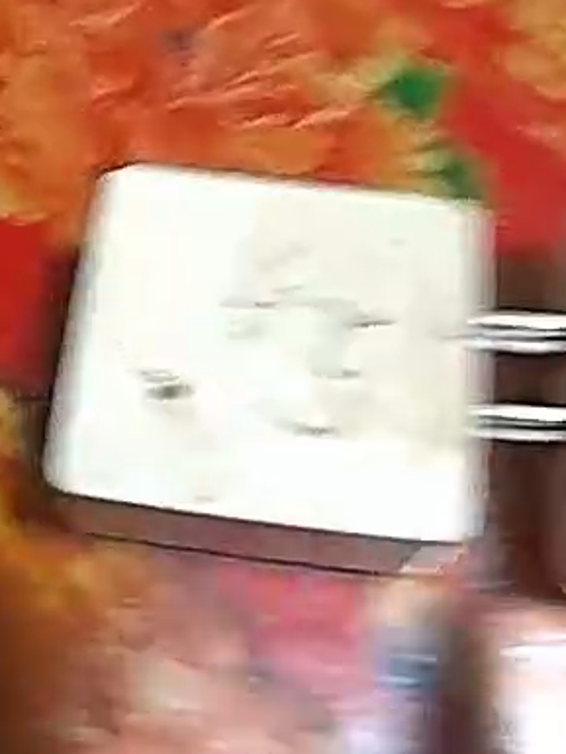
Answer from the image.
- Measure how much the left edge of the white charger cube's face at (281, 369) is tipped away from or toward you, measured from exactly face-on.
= toward by 6°
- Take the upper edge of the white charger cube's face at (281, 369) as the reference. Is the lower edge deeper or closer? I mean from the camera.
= closer
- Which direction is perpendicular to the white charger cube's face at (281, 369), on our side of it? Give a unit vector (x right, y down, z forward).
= x=0.10, y=-0.38, z=-0.92
